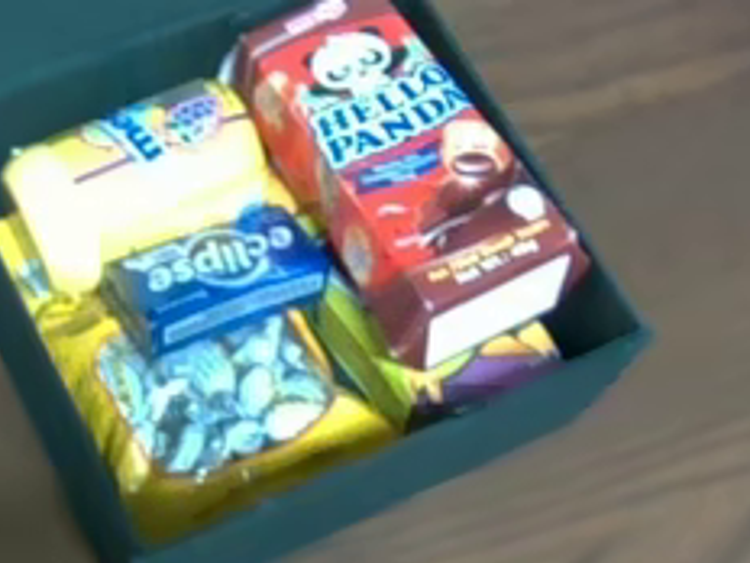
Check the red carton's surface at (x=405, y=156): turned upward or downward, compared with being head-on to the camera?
Upward.

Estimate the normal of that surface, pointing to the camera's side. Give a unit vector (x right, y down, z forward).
(0.03, -0.58, -0.81)

